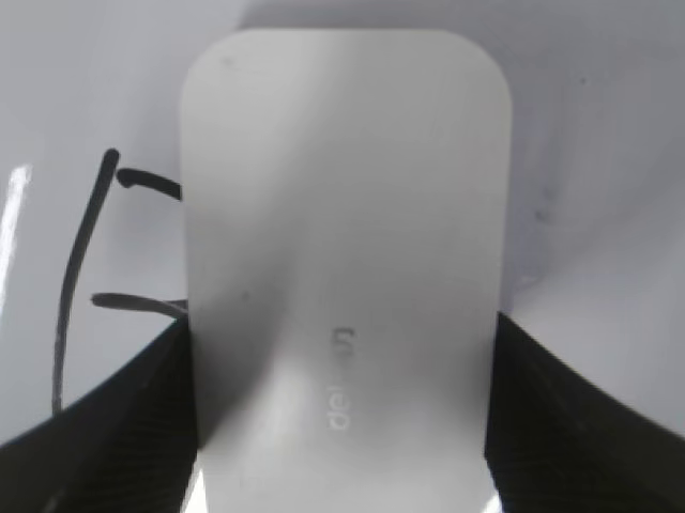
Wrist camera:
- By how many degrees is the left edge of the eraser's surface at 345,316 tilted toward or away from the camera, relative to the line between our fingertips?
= away by 2 degrees
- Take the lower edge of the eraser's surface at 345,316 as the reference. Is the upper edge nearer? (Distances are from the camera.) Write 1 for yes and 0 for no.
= 1
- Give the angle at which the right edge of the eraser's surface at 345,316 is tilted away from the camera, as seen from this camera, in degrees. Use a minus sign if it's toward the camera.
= 0
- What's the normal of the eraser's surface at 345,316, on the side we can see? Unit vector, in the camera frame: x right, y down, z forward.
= [-0.01, 0.26, -0.97]
